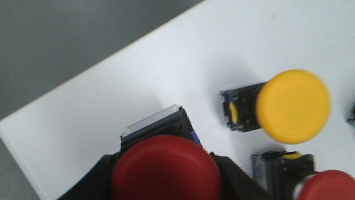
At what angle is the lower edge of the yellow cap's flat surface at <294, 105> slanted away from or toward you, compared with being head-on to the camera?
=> away by 4°
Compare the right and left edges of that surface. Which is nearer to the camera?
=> left
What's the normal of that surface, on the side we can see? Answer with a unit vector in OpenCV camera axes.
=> (0.11, 0.04, -0.99)
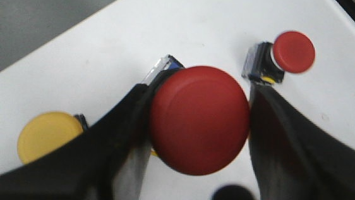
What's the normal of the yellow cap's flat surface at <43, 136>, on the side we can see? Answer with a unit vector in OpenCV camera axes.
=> (0.15, -0.13, -0.98)
